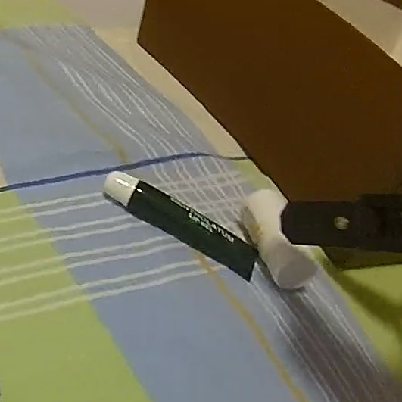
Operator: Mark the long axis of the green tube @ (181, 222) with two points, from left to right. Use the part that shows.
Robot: (104, 180) and (256, 268)
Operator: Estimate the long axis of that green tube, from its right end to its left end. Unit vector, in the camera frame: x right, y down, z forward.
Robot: (-0.87, -0.48, -0.06)
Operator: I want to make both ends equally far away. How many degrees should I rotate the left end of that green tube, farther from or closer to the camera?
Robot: Turn it farther from the camera by 3°
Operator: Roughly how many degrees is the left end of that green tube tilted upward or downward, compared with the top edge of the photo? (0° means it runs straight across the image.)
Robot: Upward by 30°
